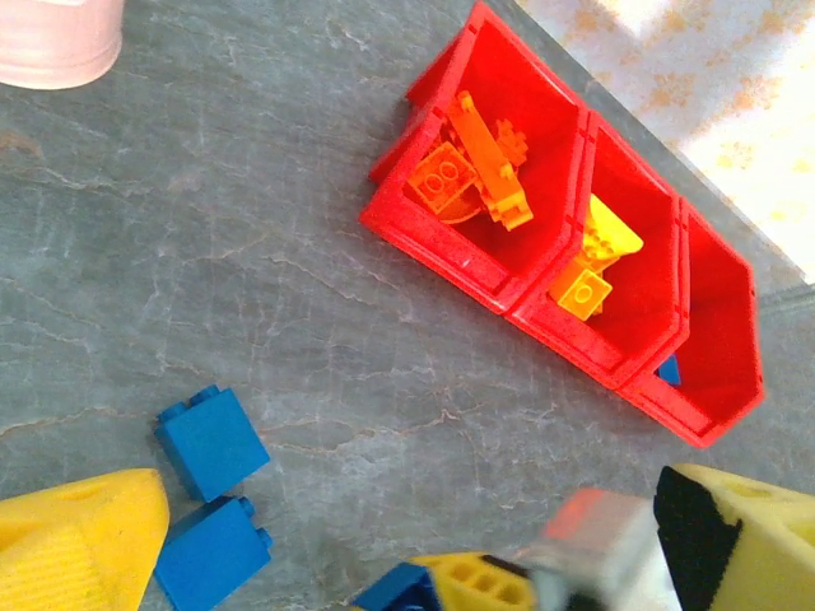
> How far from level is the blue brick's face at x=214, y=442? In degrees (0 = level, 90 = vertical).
1 deg.
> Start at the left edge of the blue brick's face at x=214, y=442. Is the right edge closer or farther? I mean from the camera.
Farther.
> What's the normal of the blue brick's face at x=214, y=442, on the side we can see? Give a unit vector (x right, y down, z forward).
x=0.54, y=-0.28, z=-0.79
